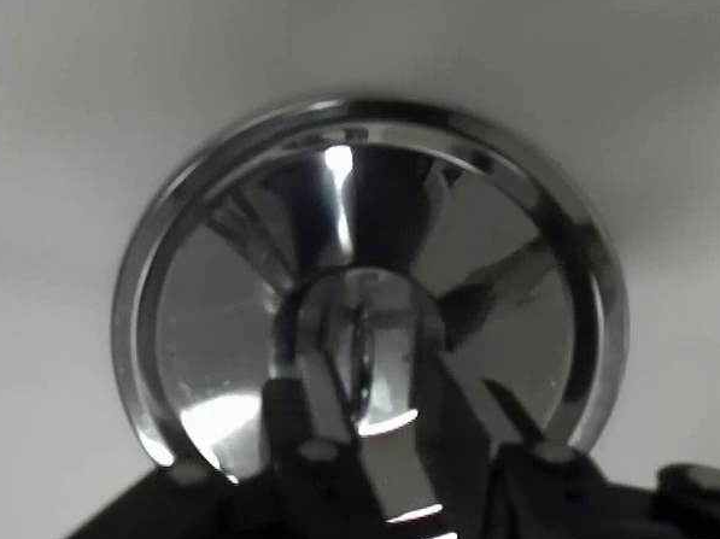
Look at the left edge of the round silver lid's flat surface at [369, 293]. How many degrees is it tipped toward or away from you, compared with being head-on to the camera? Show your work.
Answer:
Normal (right, down, forward): (0.04, 0.27, -0.96)
Result: Toward by 3°.
